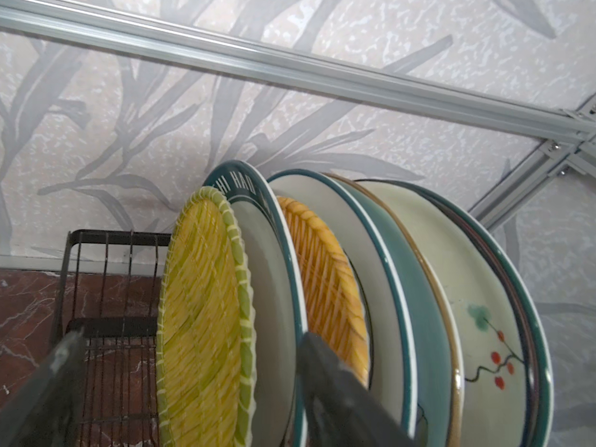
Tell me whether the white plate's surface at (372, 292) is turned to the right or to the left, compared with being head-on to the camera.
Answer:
Left
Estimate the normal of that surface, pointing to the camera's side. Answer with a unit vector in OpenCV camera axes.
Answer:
[-0.80, -0.11, -0.59]
